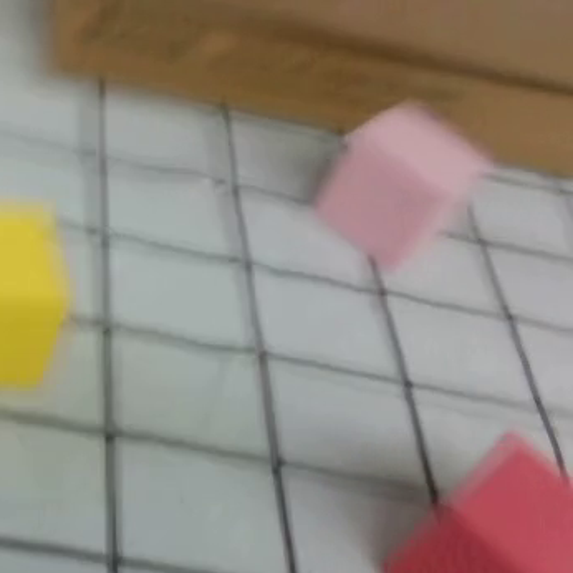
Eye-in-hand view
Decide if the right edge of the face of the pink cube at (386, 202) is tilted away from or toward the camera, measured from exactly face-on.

toward

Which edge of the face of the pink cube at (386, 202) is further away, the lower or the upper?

lower

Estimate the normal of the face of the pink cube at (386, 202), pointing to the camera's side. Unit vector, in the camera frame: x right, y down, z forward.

(-0.52, 0.35, -0.78)

